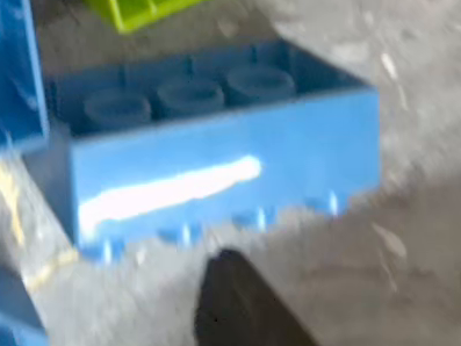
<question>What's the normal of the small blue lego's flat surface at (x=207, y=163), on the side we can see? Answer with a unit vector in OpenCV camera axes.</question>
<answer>x=0.49, y=0.44, z=-0.76</answer>
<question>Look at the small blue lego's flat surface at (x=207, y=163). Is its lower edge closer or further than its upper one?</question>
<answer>further</answer>
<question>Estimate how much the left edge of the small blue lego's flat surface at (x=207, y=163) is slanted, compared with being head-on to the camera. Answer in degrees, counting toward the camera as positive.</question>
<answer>31</answer>
